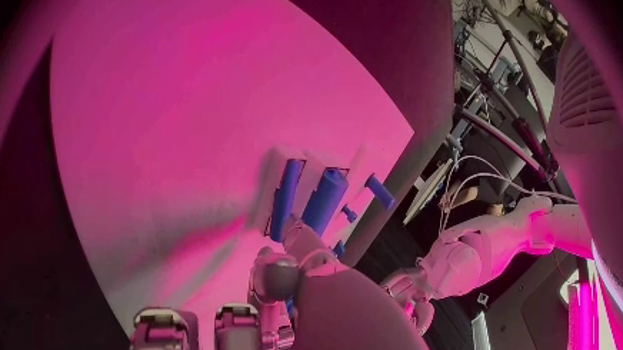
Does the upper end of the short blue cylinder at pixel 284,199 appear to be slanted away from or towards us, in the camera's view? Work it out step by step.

Ends: upper 297,159; lower 271,239
Axis, lower to upper (right, down, forward): (0.41, -0.89, -0.22)
Result: Towards us.

